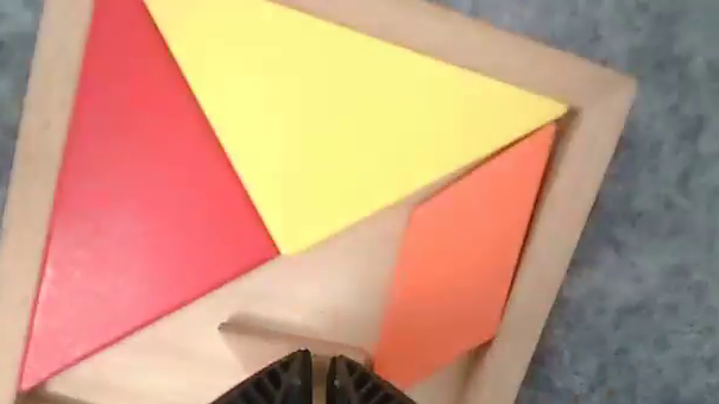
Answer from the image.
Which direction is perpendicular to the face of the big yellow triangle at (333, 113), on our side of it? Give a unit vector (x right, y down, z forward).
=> [0.03, 0.04, -1.00]
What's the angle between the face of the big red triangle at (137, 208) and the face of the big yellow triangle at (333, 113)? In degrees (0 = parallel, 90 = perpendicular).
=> 2 degrees
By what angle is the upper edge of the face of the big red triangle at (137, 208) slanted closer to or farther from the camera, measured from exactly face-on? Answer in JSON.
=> {"direction": "closer", "degrees": 1}
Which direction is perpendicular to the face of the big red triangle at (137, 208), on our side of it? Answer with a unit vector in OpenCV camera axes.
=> [0.04, 0.00, -1.00]
